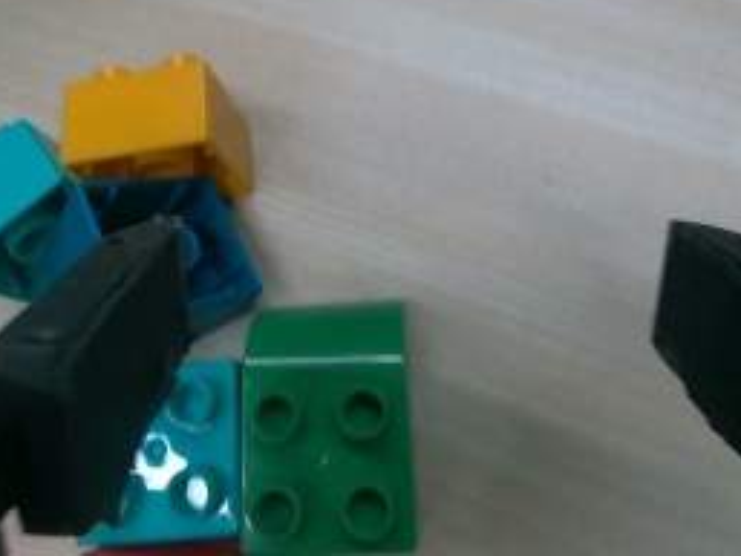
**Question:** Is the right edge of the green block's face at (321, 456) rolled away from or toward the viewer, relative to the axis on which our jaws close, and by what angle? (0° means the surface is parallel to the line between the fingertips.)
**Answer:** Toward by 4 deg

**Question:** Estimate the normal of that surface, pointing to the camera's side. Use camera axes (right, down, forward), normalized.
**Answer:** [-0.06, -0.13, -0.99]

